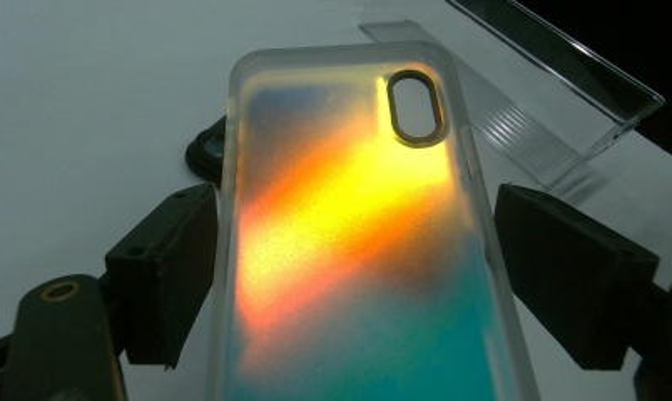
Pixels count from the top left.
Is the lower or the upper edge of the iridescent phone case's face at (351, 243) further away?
the upper edge
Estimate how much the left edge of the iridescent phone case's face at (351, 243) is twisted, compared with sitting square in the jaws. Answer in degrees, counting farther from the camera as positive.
4
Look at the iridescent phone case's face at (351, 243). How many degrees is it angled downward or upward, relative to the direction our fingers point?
upward by 41°
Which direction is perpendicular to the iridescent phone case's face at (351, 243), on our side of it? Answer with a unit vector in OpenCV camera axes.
x=-0.03, y=-0.40, z=-0.92
